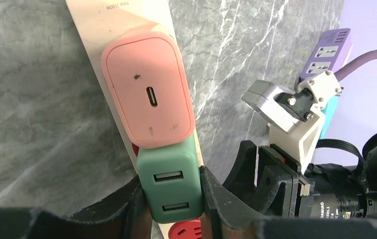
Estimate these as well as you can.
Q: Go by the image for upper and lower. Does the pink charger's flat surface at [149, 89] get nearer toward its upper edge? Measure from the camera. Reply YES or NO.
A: YES
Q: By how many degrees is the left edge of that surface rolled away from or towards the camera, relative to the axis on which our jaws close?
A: Towards by 4°
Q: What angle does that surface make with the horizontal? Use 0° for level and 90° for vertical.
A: 44°
